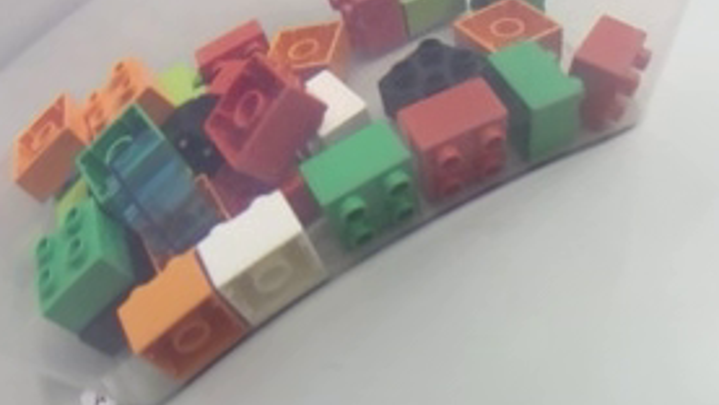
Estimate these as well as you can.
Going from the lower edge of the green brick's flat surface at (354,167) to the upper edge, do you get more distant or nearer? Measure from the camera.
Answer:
Nearer
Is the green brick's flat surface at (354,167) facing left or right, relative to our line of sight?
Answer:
Right
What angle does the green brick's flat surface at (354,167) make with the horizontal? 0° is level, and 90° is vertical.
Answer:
86°
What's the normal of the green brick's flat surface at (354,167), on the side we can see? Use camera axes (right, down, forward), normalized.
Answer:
[0.44, 0.67, -0.59]
